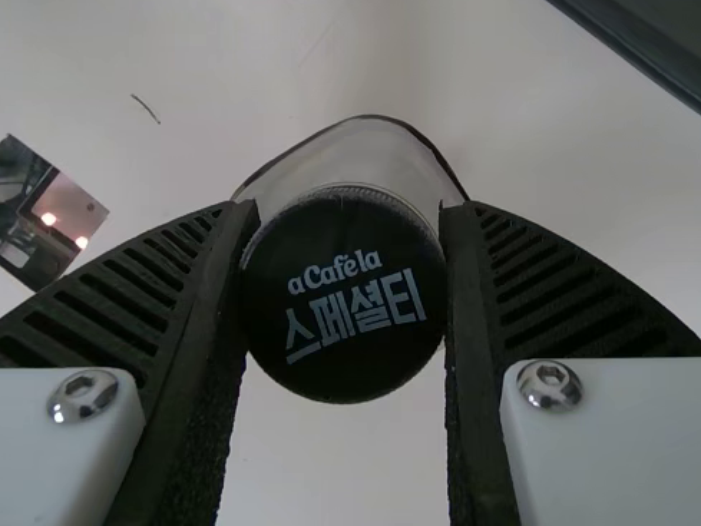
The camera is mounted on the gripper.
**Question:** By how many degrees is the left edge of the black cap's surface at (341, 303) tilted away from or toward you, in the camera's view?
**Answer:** away by 8°

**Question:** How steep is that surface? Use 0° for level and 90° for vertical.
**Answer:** 11°

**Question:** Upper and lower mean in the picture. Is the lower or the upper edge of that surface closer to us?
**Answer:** upper

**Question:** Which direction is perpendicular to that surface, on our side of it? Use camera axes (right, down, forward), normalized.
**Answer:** x=-0.12, y=0.29, z=-0.95

